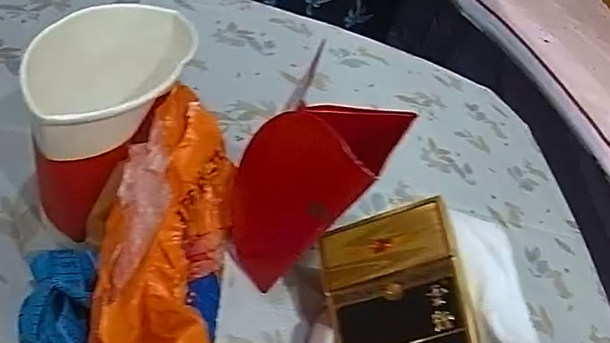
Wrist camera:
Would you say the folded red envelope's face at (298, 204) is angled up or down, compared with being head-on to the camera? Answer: down
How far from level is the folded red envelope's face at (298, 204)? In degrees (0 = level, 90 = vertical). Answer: 88 degrees
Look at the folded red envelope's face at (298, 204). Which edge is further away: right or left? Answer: left
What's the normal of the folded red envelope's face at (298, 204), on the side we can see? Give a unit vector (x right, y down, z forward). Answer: [-0.59, 0.38, -0.72]
